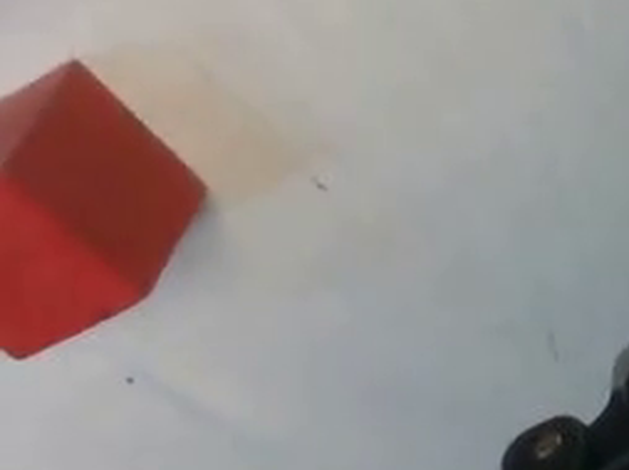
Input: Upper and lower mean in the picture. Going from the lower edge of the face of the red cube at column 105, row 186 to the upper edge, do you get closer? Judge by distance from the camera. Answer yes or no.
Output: no
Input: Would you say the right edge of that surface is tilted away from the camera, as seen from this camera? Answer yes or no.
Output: yes
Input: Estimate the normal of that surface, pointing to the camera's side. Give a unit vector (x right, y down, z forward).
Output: x=0.73, y=-0.36, z=-0.58
